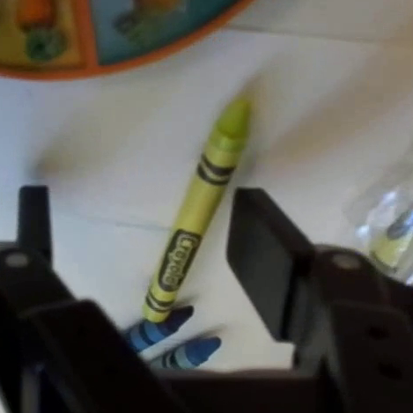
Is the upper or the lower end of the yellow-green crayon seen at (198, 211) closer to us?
the upper end

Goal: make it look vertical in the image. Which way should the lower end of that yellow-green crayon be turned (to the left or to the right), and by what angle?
turn it 23 deg to the right

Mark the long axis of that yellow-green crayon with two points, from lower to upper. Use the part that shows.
(152, 322) and (245, 99)

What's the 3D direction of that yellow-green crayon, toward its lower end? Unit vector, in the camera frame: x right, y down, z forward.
x=-0.28, y=0.67, z=0.68

